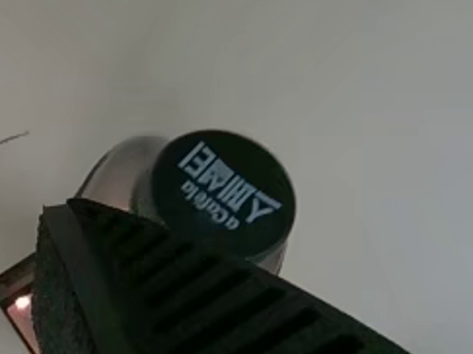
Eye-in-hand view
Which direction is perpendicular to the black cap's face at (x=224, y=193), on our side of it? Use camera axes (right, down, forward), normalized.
[0.33, -0.33, -0.88]
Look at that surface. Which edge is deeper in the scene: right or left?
right
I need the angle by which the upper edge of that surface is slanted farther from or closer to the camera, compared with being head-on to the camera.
19 degrees farther
